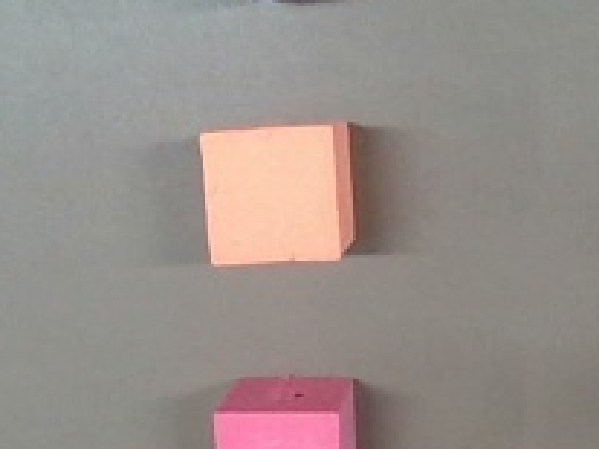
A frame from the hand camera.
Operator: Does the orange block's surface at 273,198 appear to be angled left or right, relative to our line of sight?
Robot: Left
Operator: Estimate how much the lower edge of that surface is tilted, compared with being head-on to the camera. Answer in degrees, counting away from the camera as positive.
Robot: 7
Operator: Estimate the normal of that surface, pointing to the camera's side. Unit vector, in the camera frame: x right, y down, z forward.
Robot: x=-0.14, y=0.14, z=-0.98
